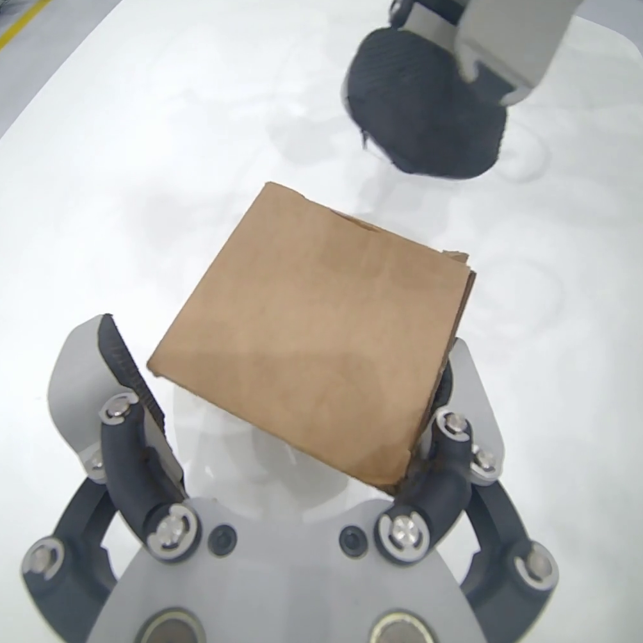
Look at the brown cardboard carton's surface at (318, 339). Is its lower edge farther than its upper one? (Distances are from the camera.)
No

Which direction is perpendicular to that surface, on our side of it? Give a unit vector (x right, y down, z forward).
[0.10, -0.37, -0.92]

